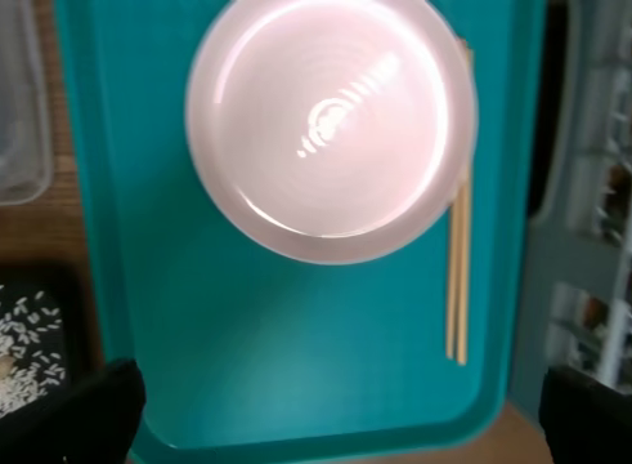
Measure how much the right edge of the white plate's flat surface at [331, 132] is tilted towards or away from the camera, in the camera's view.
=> 8° away from the camera
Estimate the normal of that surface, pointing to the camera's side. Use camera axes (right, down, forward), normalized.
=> x=0.10, y=0.21, z=-0.97
